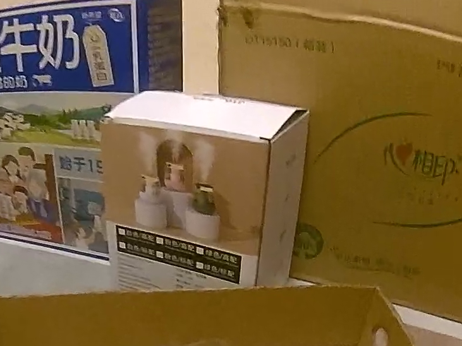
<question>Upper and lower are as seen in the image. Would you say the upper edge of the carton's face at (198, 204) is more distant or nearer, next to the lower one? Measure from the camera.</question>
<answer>nearer</answer>
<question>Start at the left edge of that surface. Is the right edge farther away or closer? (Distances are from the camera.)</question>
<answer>closer</answer>
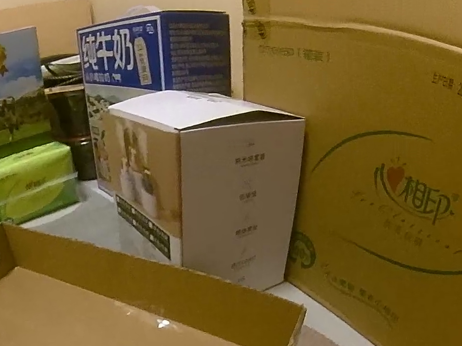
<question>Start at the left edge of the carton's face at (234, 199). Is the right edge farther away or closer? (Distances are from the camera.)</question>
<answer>farther away</answer>
